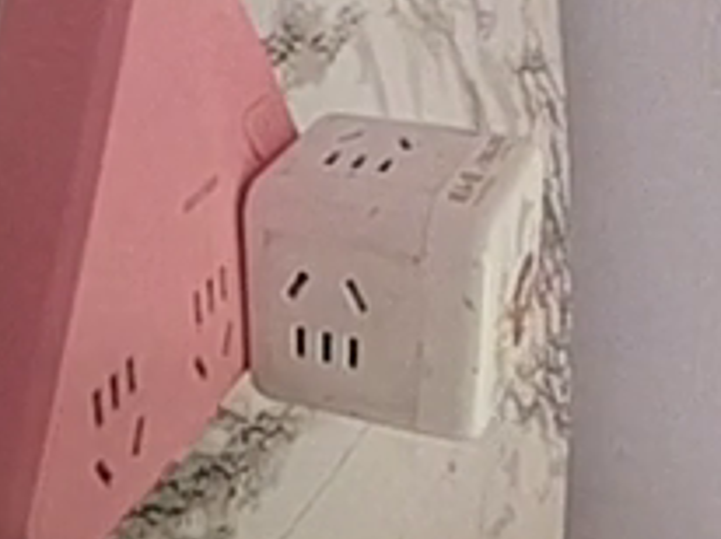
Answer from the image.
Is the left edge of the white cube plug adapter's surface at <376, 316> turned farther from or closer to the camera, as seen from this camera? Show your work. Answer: Normal (right, down, forward): [-0.34, 0.42, -0.84]
Result: farther
